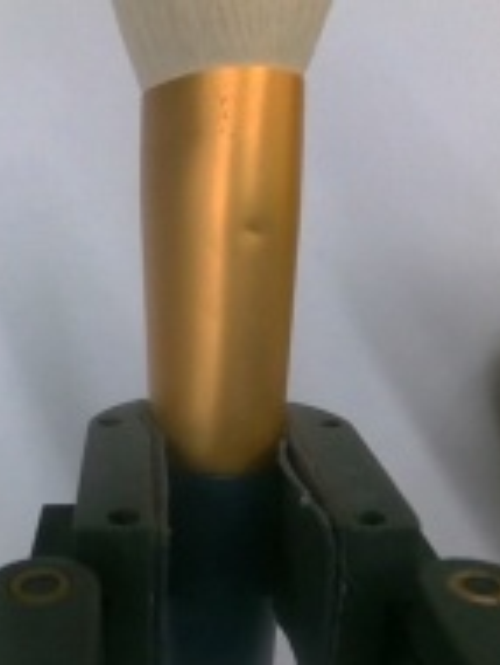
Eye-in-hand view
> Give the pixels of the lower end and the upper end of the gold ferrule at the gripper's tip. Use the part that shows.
(218,473) and (225,68)
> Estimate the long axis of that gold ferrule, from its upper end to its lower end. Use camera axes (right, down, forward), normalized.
x=-0.02, y=0.99, z=0.16
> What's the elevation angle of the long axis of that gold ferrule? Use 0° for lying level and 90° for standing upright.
35°
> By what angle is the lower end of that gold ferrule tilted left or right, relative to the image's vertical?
left by 1°
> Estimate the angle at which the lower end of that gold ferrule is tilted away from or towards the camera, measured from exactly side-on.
away from the camera by 6°
